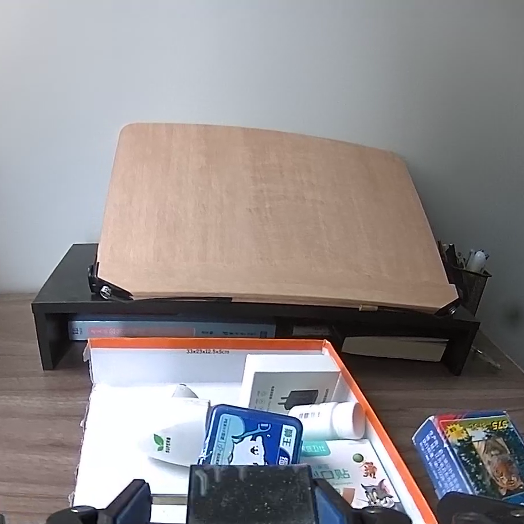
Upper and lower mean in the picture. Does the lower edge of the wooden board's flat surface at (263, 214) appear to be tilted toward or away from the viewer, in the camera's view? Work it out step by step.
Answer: Normal (right, down, forward): x=0.20, y=-0.58, z=-0.79
Result: Toward
